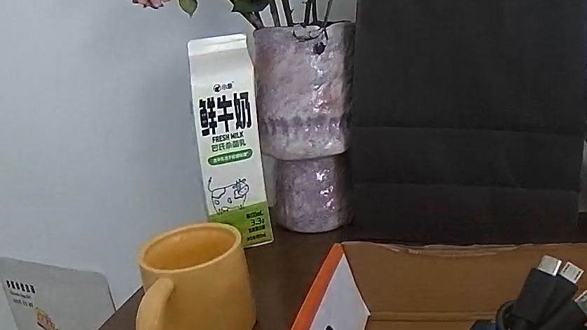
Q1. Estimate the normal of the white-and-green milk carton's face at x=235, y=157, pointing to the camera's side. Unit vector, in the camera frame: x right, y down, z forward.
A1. (0.26, 0.21, -0.94)

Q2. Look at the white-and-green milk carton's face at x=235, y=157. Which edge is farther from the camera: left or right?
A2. right

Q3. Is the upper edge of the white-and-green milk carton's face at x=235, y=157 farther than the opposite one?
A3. no

